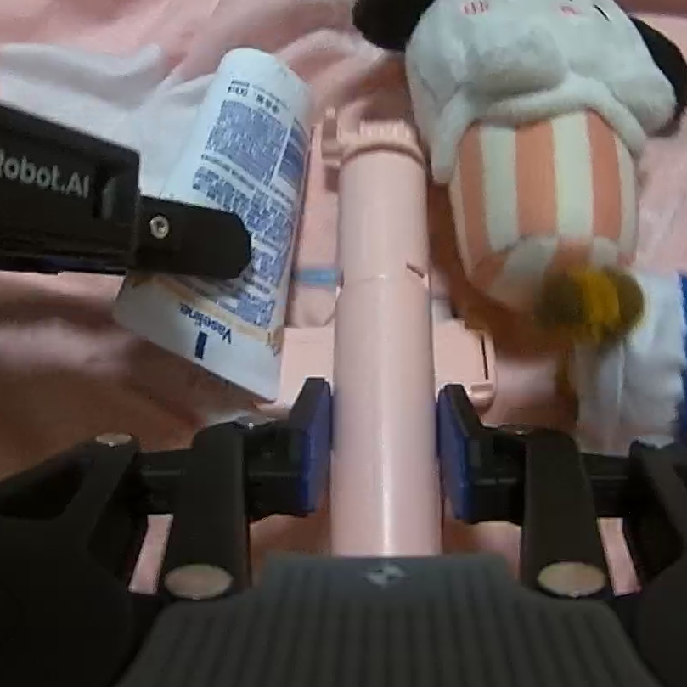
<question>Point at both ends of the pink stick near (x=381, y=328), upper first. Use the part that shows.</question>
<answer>(x=381, y=98) and (x=383, y=556)</answer>
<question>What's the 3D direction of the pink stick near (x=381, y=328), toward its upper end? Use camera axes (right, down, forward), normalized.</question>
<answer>[0.03, -0.84, 0.54]</answer>
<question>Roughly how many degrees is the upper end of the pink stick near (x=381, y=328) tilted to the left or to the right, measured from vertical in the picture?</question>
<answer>0 degrees.</answer>
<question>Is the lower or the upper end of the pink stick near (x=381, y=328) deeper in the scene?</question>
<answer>Upper.</answer>
